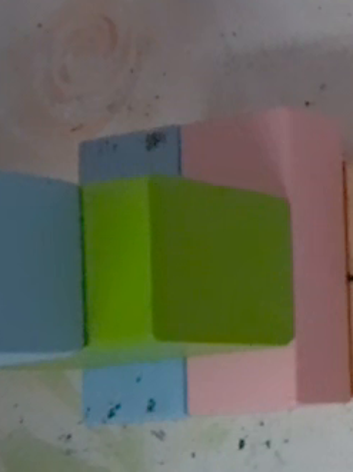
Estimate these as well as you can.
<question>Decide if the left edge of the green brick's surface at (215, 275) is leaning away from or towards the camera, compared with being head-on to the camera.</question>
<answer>Towards</answer>
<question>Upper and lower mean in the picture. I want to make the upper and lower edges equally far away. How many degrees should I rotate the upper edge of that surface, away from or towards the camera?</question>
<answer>Turn it 8° towards the camera</answer>
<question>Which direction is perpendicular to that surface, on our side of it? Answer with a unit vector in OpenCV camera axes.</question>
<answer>x=0.64, y=-0.12, z=-0.76</answer>
